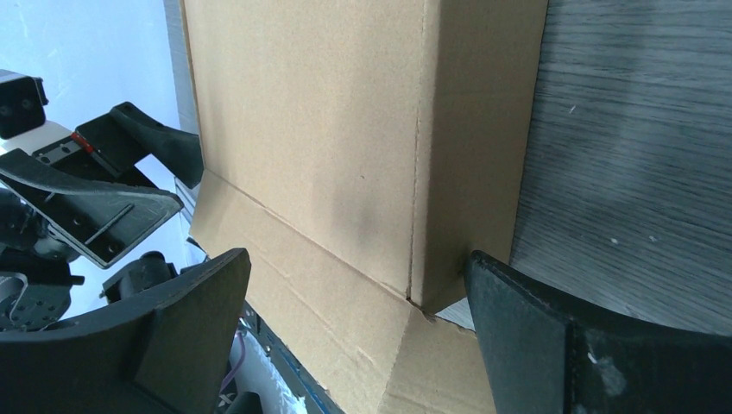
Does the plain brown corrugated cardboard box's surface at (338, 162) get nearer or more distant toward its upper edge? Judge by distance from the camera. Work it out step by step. Normal (right, down, forward): [-0.78, 0.17, -0.60]
Result: nearer
